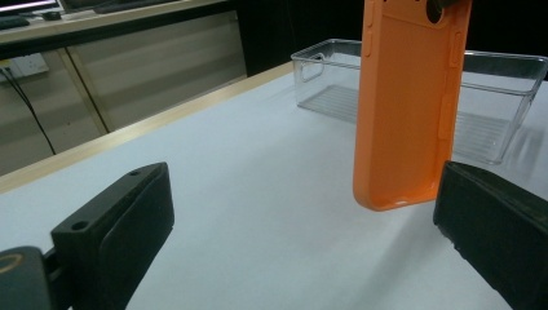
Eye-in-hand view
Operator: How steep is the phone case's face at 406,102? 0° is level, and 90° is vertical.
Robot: 71 degrees.
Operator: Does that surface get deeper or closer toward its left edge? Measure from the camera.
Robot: Closer.
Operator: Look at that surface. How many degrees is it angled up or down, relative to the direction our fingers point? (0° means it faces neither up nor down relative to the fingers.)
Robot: 9 degrees up.
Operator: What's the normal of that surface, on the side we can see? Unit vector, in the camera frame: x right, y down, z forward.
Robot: (0.48, 0.15, -0.87)
